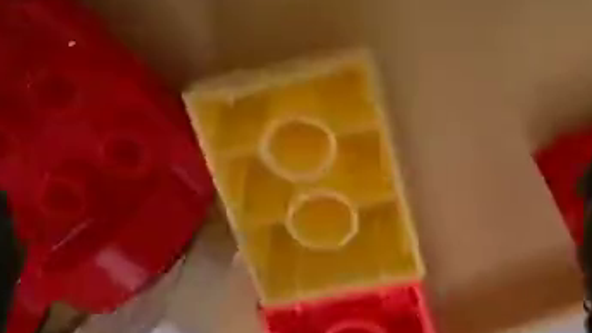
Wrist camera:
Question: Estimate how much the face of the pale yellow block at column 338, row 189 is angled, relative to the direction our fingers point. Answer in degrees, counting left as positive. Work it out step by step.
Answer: Normal (right, down, forward): x=-0.03, y=0.56, z=-0.83
Fingers: x=0.00, y=-0.67, z=0.74
Result: 1

